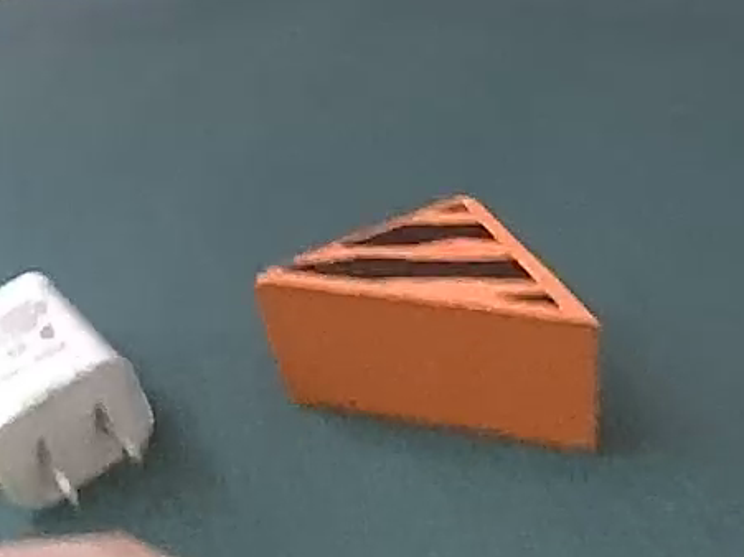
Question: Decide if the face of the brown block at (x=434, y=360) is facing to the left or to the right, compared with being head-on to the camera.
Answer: left

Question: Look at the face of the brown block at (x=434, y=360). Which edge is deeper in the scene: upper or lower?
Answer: lower

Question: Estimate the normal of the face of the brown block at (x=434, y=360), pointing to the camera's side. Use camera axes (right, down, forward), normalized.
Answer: [-0.38, 0.58, -0.72]

